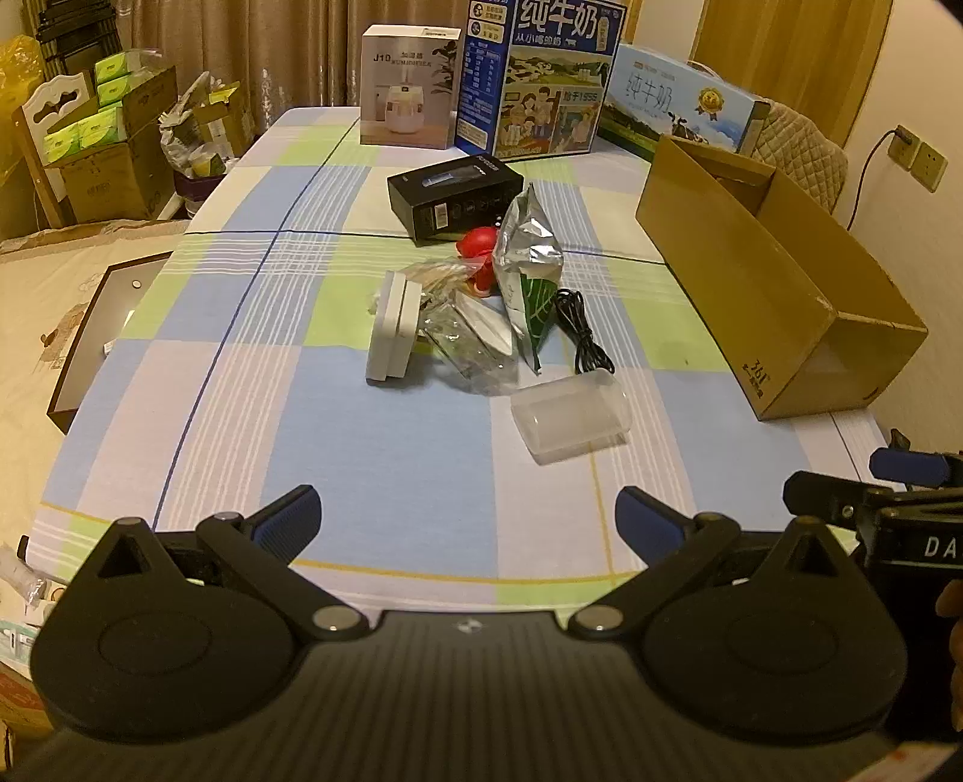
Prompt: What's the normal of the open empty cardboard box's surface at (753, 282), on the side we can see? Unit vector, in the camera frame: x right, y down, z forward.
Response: (-0.99, 0.05, -0.14)

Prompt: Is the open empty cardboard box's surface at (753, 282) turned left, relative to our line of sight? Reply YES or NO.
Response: YES

